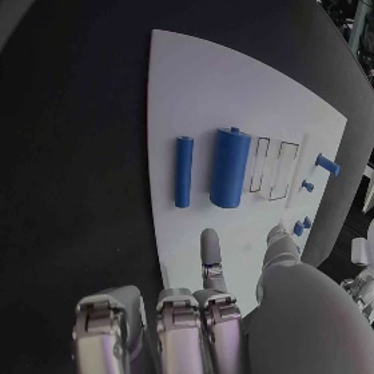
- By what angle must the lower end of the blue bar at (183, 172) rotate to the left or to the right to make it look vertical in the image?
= turn it 3° right
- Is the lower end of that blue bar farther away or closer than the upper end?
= farther away
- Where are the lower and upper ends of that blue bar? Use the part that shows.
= (182, 207) and (185, 136)
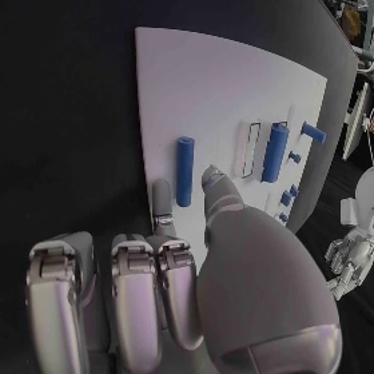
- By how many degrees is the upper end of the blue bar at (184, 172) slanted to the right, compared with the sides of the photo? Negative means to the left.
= 3
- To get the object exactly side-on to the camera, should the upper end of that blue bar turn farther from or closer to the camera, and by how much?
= turn it 29° farther from the camera
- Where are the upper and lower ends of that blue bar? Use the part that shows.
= (186, 137) and (182, 206)
